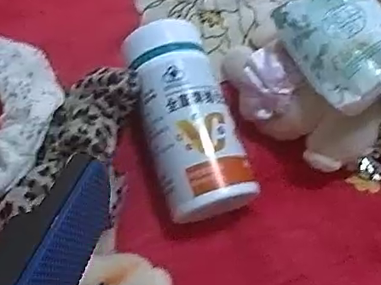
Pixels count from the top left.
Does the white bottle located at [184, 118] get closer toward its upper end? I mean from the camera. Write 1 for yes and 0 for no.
0
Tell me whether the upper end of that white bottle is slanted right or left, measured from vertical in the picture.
left
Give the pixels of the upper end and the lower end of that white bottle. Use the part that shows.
[158, 20] and [213, 216]
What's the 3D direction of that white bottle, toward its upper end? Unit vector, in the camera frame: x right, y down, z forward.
(-0.25, -0.92, 0.30)
